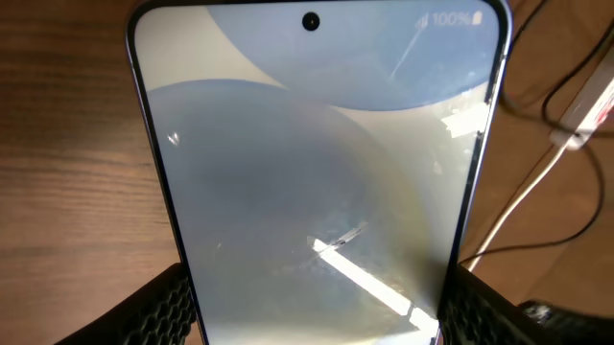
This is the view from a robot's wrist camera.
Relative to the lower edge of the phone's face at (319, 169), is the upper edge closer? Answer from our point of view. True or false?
True.

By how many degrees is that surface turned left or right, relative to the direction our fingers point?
Left by 2 degrees.

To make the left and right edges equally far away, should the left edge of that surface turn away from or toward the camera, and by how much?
Turn it toward the camera by 1 degree.

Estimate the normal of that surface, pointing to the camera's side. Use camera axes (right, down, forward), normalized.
x=-0.05, y=0.41, z=-0.91

